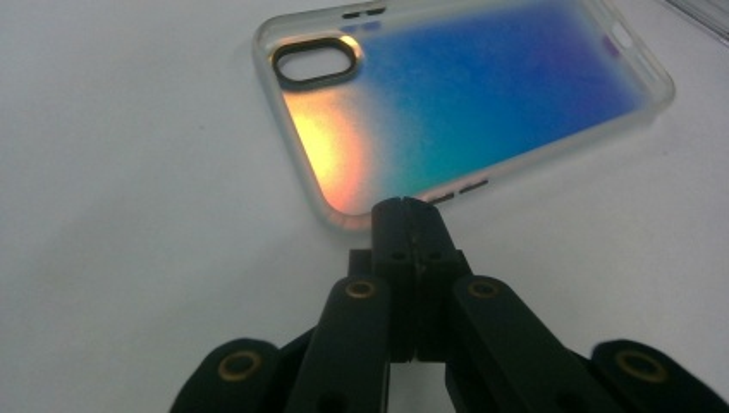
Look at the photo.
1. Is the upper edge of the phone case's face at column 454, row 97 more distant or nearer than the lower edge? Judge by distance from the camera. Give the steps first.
Normal (right, down, forward): (0.17, -0.33, -0.93)
Result: More distant.
